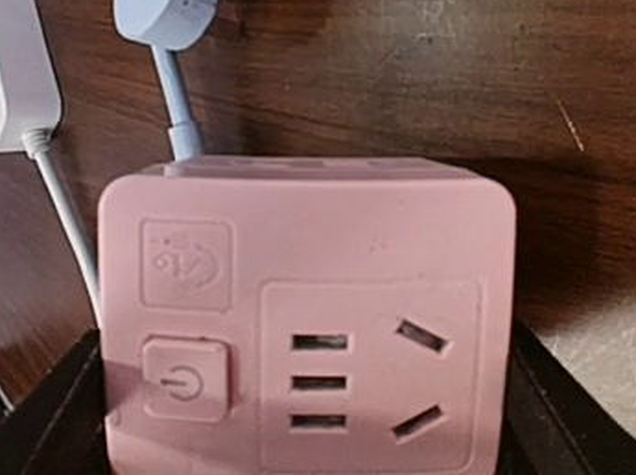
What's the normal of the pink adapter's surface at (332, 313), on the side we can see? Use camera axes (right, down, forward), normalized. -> x=0.00, y=0.15, z=-0.99
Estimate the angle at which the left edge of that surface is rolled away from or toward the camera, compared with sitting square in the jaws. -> 2° away.
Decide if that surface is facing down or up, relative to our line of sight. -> Down.
